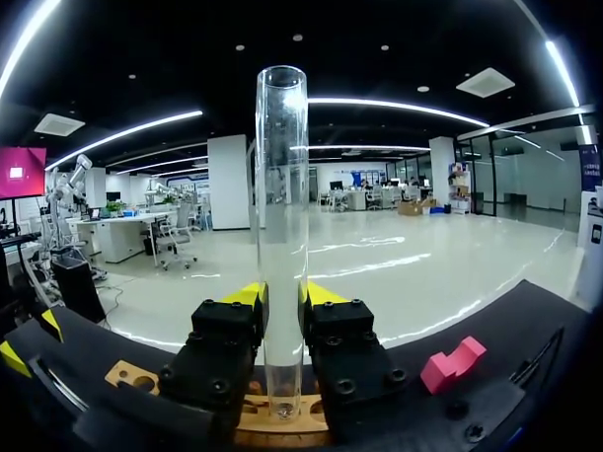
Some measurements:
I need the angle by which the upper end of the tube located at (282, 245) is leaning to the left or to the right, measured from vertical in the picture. 0 degrees
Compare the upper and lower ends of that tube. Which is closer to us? the upper end
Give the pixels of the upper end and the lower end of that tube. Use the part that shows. (284, 66) and (284, 420)
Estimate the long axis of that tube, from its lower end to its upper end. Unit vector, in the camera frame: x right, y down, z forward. (0.01, -0.99, -0.12)
